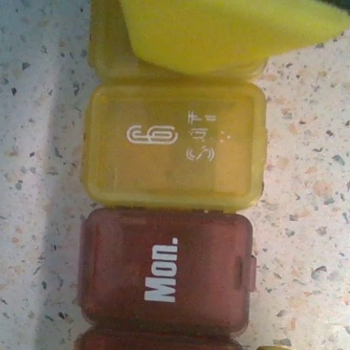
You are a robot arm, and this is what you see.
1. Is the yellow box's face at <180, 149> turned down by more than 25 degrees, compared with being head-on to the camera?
No.
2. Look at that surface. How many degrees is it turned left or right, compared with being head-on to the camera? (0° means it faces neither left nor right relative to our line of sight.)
6 degrees right.
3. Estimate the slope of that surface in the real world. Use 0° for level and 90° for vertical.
5 degrees.
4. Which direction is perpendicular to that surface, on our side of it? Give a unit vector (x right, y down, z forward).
(0.08, -0.18, -0.98)
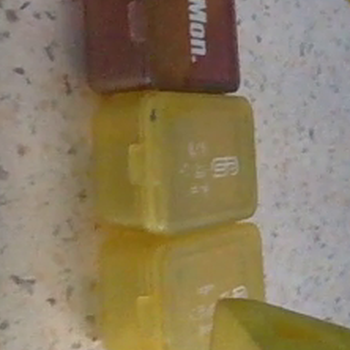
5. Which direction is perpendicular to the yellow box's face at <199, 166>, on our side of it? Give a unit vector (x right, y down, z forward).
(0.81, -0.03, -0.58)
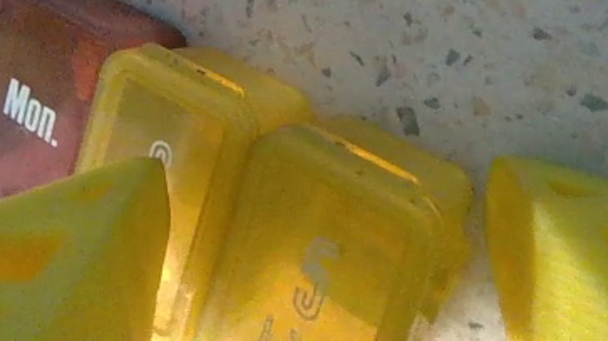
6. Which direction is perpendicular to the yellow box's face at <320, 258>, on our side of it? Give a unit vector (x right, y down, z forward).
(-0.45, 0.25, -0.86)
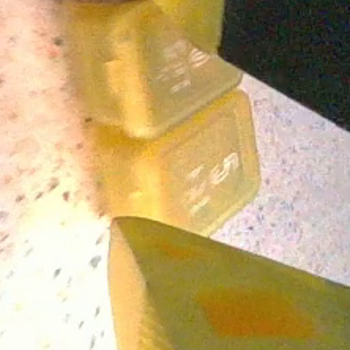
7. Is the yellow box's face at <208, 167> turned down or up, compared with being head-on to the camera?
Down.
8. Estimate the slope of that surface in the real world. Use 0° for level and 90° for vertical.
8 degrees.
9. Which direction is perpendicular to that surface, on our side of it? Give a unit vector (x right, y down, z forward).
(0.81, 0.16, -0.56)
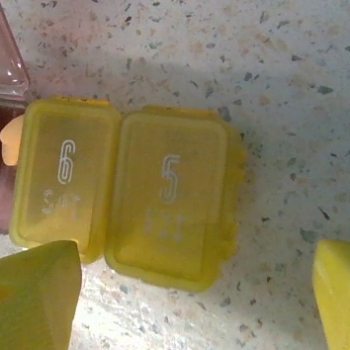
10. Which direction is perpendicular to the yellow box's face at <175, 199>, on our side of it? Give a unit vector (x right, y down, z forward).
(-0.34, 0.05, -0.94)
